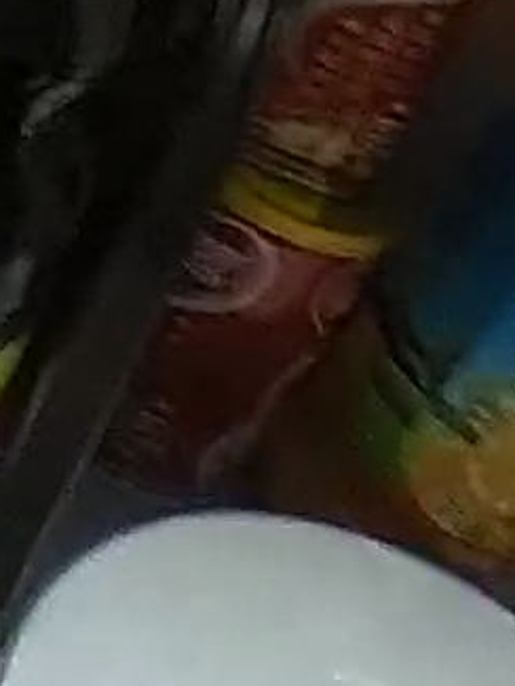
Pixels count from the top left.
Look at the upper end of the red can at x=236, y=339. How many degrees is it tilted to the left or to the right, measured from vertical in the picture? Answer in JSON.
{"direction": "right", "degrees": 27}
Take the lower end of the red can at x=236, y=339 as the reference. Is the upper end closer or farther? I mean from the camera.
closer
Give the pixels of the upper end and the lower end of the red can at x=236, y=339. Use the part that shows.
x=313, y=190 and x=157, y=490
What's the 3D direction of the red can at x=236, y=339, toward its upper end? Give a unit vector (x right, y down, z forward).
x=0.41, y=-0.77, z=-0.49
